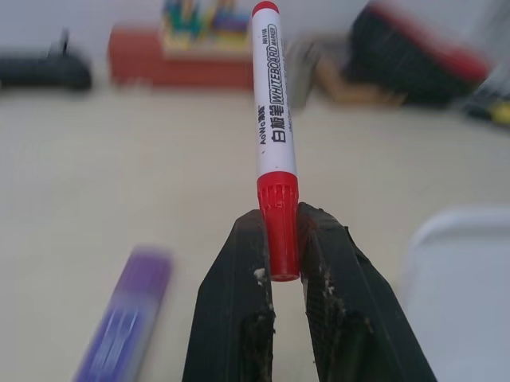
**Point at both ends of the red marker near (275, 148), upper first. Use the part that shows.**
(264, 1) and (285, 280)

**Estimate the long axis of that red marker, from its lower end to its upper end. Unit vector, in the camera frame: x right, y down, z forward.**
x=-0.03, y=-0.87, z=0.49

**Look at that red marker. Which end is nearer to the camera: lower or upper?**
the lower end

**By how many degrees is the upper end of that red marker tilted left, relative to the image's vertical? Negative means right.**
4

